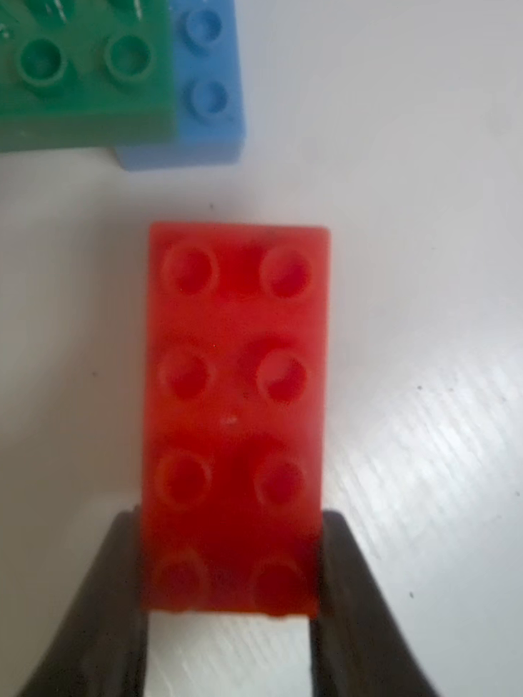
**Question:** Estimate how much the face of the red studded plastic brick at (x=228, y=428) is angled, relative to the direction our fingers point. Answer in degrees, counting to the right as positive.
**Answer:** 1

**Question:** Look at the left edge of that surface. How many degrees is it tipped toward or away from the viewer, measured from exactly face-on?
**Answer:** toward by 1°

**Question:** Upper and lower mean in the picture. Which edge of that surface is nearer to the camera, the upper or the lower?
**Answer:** upper

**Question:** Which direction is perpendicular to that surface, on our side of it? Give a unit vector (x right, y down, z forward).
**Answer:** (0.08, 0.08, -0.99)

